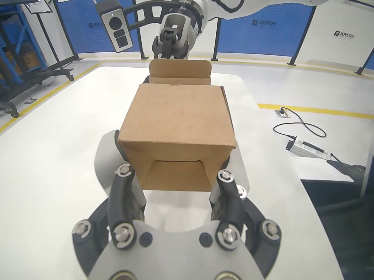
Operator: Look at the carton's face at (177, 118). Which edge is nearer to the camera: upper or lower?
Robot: Lower
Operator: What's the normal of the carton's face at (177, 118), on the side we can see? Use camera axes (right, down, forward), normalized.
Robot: (0.03, -0.63, -0.77)
